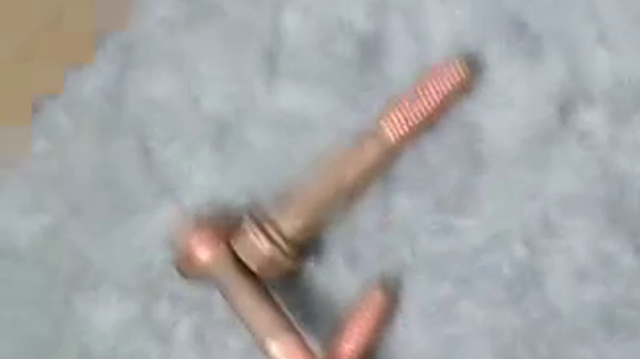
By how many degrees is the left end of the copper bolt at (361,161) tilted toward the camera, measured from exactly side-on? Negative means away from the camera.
-5
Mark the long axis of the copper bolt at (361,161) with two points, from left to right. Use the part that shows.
(248,267) and (469,59)
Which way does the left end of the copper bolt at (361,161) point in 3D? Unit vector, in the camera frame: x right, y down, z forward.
(-0.70, 0.70, 0.13)
